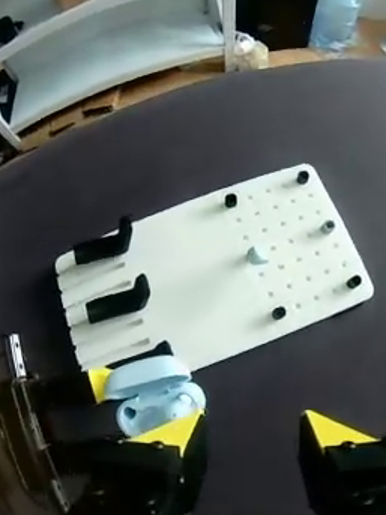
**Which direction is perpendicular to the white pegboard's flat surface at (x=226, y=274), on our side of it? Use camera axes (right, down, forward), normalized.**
x=-0.14, y=-0.31, z=-0.94

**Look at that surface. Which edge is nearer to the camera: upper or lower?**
The lower edge

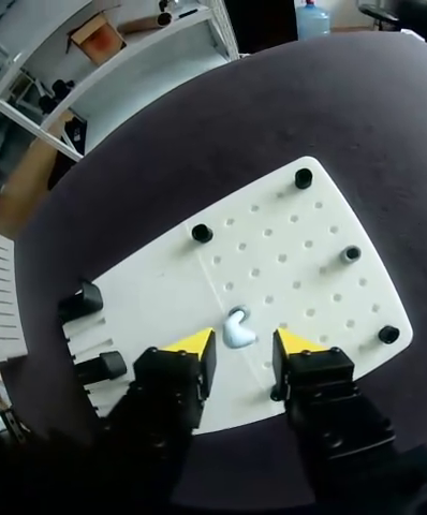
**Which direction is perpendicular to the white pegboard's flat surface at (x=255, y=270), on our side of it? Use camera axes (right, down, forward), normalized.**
x=-0.34, y=-0.15, z=-0.93

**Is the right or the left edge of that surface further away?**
The left edge

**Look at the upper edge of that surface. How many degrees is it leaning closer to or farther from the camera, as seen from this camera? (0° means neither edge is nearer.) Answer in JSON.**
{"direction": "farther", "degrees": 5}

